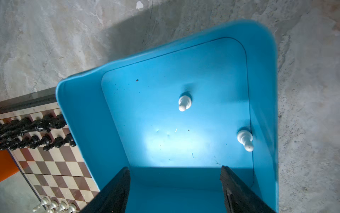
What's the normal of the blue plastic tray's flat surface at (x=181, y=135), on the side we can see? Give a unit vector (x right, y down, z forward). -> x=-0.27, y=0.32, z=-0.91
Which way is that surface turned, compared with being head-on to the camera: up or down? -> Down.
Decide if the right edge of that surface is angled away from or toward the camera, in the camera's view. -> Toward.
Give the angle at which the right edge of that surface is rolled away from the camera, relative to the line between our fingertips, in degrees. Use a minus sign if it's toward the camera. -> -14
